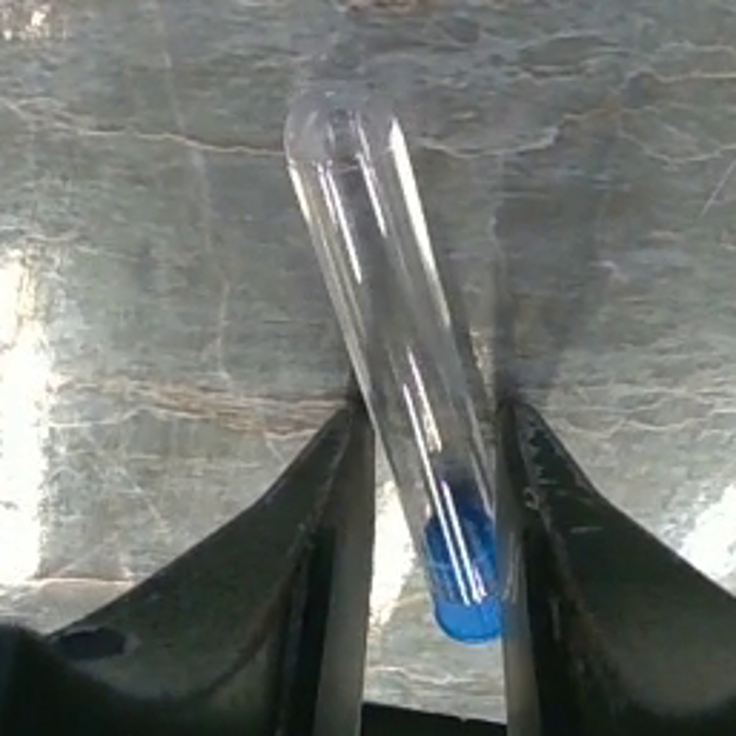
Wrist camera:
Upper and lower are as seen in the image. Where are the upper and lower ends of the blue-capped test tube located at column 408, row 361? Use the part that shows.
column 329, row 87 and column 489, row 640
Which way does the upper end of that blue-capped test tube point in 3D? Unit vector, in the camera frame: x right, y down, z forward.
(-0.24, -0.76, -0.60)
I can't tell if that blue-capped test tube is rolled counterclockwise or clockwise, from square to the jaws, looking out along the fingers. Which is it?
Counterclockwise.
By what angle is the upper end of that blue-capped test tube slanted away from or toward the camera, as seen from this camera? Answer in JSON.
{"direction": "toward", "degrees": 40}
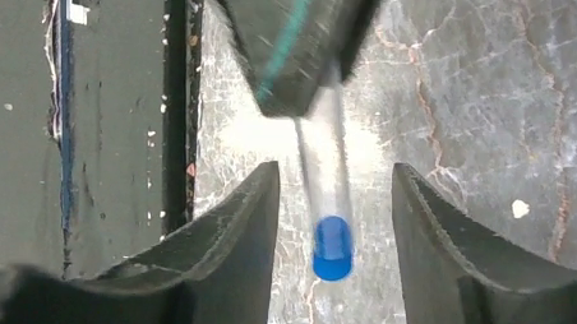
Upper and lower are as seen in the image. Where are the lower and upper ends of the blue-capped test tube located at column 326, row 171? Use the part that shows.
column 334, row 281 and column 318, row 66
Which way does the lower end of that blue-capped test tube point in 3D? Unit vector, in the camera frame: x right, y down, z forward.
(0.10, 0.81, 0.58)
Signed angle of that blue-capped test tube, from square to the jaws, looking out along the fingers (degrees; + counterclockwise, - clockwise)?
2
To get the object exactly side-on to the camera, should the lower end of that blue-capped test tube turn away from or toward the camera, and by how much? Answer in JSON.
{"turn": "toward", "degrees": 39}
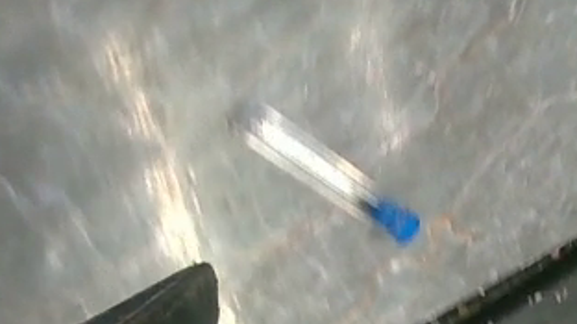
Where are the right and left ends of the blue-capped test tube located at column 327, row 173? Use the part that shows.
column 416, row 235 and column 236, row 109
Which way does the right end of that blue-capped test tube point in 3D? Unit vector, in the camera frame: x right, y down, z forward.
(0.74, 0.51, 0.43)
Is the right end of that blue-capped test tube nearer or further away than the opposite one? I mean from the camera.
Further away.
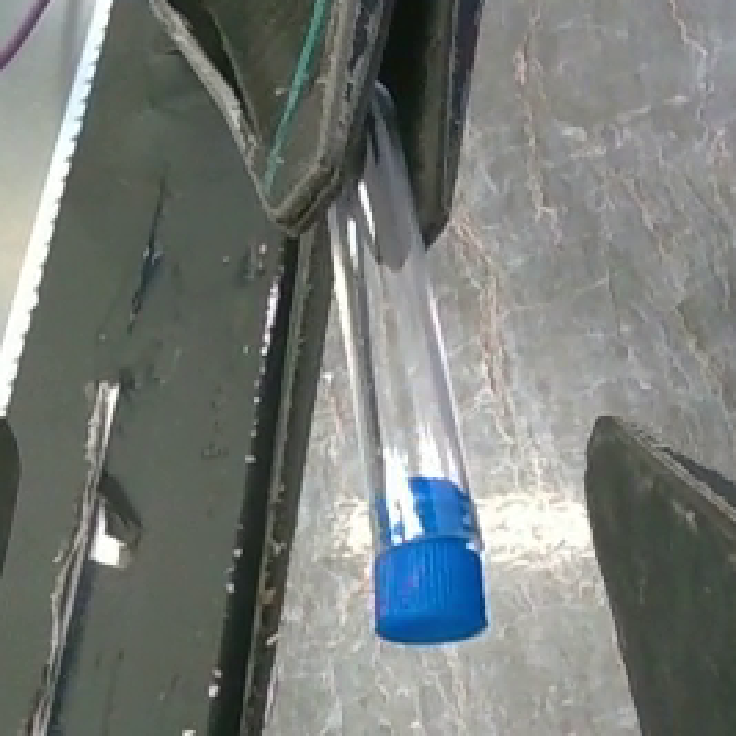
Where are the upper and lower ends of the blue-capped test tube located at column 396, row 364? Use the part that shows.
column 353, row 93 and column 440, row 643
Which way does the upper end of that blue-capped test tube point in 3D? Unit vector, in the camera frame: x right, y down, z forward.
(-0.12, -0.83, 0.55)
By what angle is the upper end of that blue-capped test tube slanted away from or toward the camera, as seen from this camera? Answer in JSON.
{"direction": "away", "degrees": 35}
